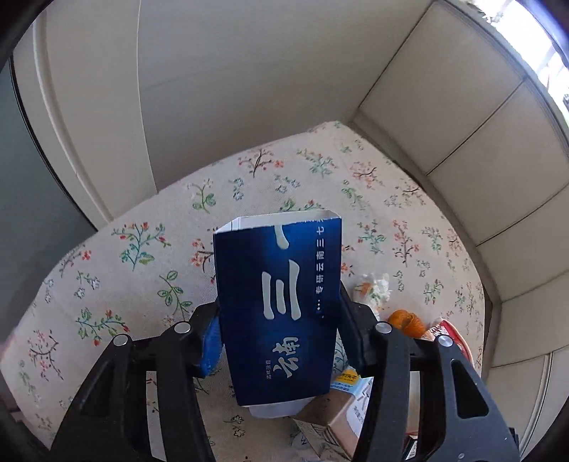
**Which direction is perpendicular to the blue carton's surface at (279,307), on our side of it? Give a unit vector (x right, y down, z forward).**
[0.15, 0.08, -0.99]

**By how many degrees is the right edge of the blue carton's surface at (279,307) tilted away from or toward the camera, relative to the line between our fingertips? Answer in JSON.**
{"direction": "away", "degrees": 8}

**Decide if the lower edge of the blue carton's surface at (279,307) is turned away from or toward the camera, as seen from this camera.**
Away.

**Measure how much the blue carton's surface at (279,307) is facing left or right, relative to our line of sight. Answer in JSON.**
{"direction": "right", "degrees": 8}

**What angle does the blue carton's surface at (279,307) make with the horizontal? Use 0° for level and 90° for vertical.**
32°.

